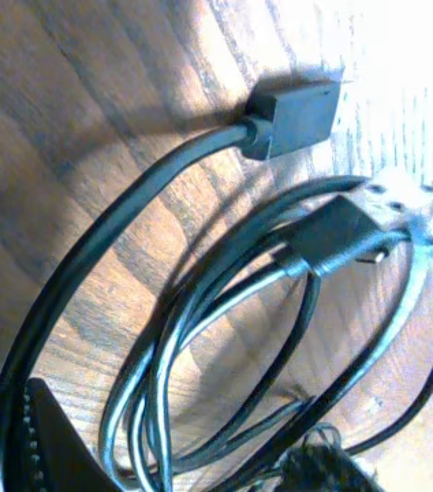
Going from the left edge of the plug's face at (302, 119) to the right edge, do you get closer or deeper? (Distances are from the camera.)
Deeper.

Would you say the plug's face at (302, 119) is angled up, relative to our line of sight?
Nope.

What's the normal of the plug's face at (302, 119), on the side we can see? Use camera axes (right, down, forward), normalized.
[0.80, 0.40, -0.45]

